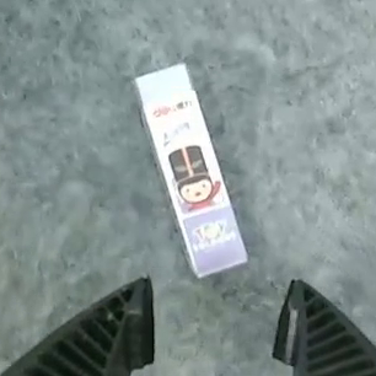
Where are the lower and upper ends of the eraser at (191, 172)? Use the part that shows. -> (222, 270) and (158, 70)
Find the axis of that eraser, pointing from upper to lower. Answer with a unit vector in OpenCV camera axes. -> x=0.30, y=0.95, z=-0.11
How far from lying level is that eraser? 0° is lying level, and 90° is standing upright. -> 0 degrees
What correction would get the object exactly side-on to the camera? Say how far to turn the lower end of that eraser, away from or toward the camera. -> turn it away from the camera by 8 degrees
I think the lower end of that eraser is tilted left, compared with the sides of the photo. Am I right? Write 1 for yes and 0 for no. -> 0
